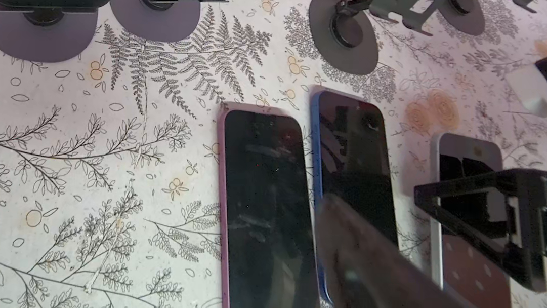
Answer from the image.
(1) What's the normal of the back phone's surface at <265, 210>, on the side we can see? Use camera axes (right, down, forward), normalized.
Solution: x=0.58, y=-0.08, z=-0.81
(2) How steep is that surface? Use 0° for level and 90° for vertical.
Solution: 2°
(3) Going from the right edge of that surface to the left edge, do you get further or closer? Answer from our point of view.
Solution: Closer
